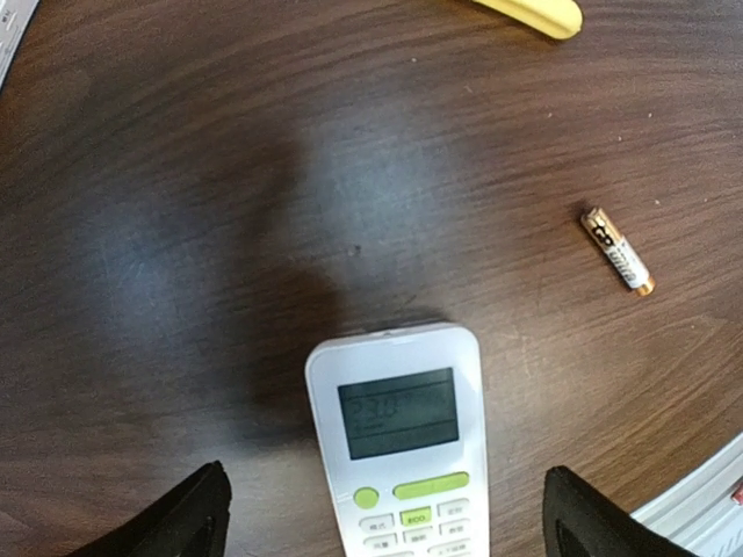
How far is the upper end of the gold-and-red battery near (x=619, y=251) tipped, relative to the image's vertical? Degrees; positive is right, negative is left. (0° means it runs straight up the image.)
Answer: -37
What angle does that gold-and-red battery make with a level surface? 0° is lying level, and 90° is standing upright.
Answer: 2 degrees
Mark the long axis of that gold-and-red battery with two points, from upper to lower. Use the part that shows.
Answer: (x=587, y=211) and (x=649, y=294)
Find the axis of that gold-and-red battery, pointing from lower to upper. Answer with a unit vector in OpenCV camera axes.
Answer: (-0.72, -0.69, -0.05)
